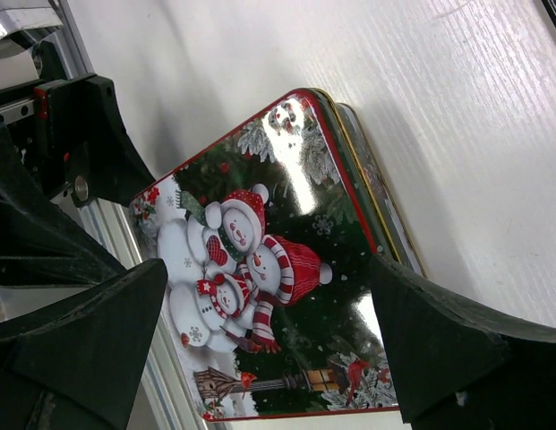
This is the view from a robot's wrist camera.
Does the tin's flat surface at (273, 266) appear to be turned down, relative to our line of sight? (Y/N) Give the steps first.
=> Normal (right, down, forward): (-0.53, 0.09, -0.85)
Result: Y
